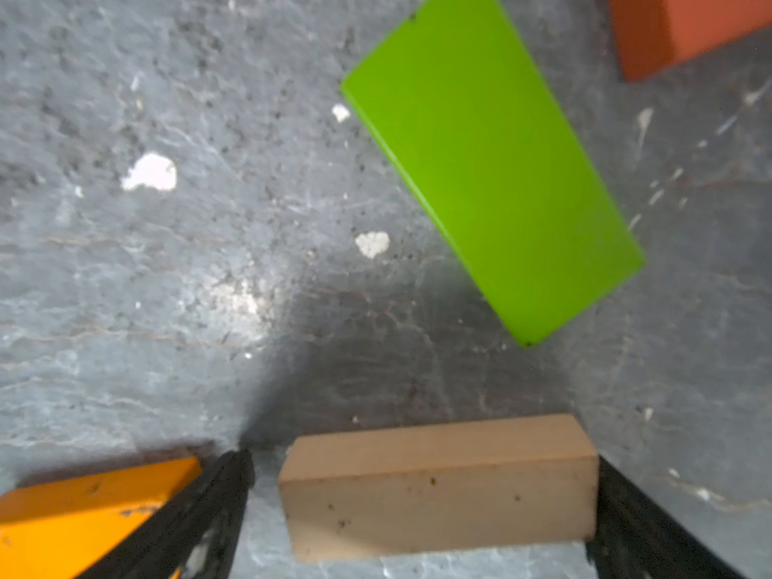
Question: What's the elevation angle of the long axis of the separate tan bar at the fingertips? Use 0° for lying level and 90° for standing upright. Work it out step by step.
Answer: Ends: left (275, 505); right (603, 476)
Axis, right to left (right, down, forward): x=-0.99, y=0.09, z=0.11
Up: x=-0.09, y=0.30, z=-0.95
Result: 1°.

